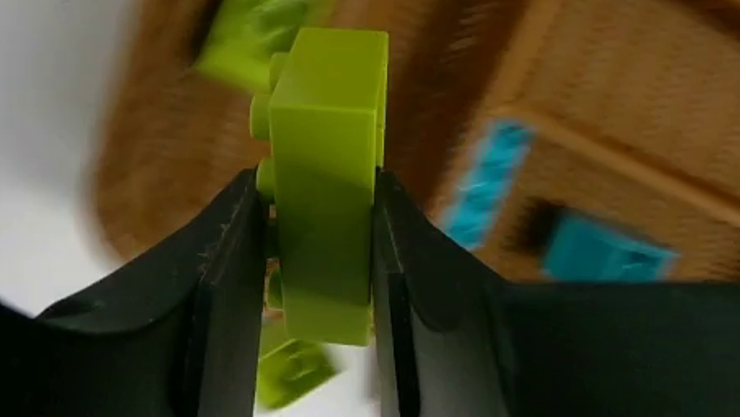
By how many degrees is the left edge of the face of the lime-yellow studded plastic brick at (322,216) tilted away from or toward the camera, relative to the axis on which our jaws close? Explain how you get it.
Normal (right, down, forward): [-0.06, 0.66, -0.75]
Line between the fingertips: [1.00, -0.01, 0.04]
Result: Away from the camera by 6°
